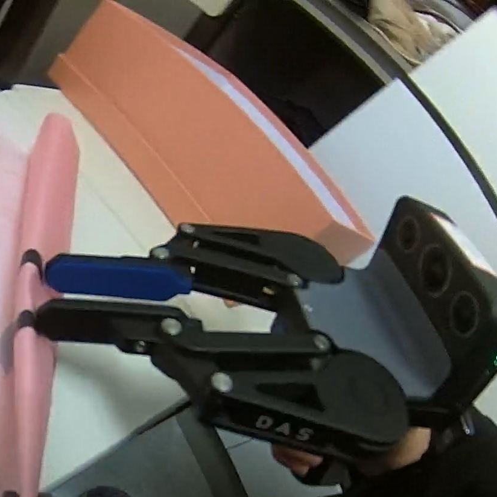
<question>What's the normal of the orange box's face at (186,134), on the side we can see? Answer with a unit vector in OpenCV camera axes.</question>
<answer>(-0.37, -0.01, -0.93)</answer>
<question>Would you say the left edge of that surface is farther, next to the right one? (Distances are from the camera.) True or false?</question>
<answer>True.</answer>
